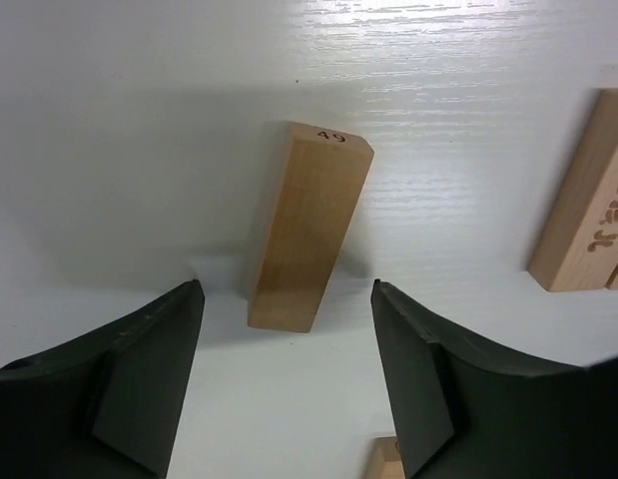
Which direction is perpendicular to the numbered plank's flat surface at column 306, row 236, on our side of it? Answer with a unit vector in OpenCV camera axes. [0.10, 0.54, -0.84]
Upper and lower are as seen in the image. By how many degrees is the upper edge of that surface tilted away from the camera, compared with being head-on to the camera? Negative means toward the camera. -32
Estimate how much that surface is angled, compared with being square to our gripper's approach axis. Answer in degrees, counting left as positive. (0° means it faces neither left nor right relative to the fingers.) -5
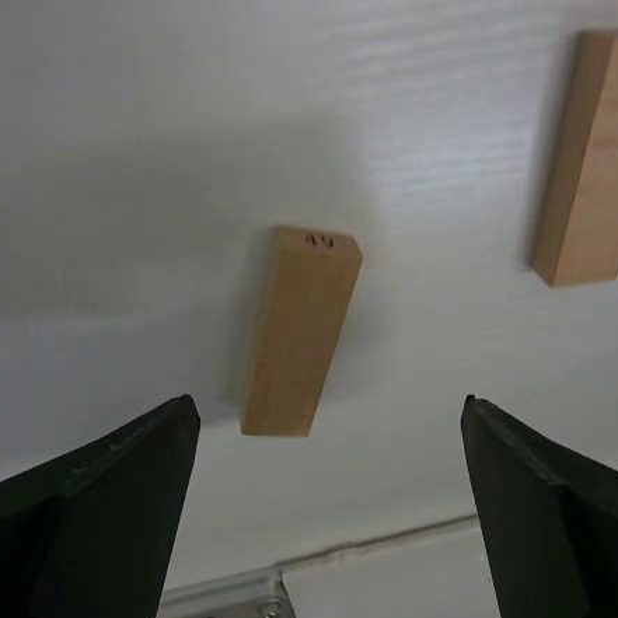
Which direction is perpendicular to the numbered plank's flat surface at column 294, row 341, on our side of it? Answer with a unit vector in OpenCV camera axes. [0.12, 0.56, -0.82]
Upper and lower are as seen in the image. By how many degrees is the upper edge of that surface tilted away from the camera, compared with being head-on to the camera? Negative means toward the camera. -37
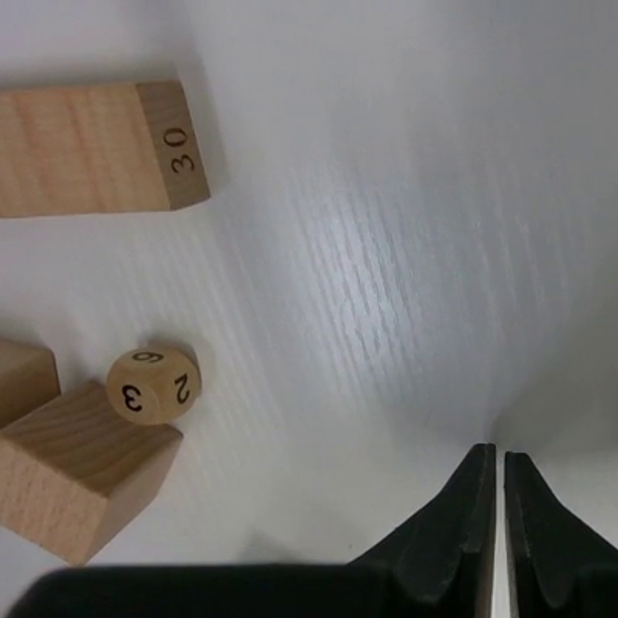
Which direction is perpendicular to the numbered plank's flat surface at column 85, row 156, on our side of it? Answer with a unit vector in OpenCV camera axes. [-0.43, 0.33, -0.84]
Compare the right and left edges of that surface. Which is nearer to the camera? Right.
